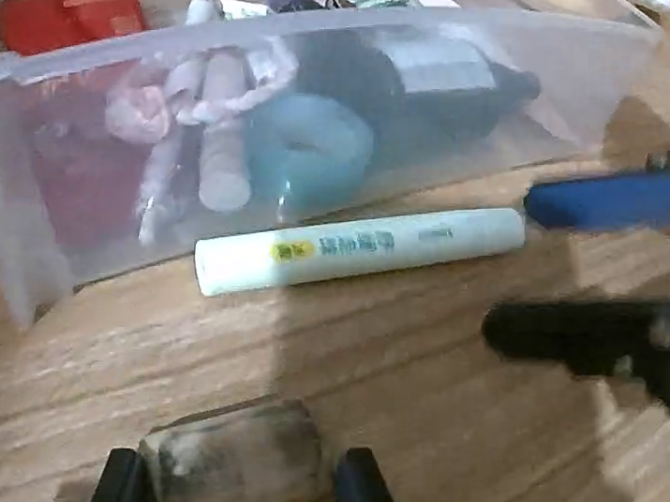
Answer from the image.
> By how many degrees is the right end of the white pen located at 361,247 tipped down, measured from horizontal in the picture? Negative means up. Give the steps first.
Ends: right 525,227; left 196,271
Result: -8
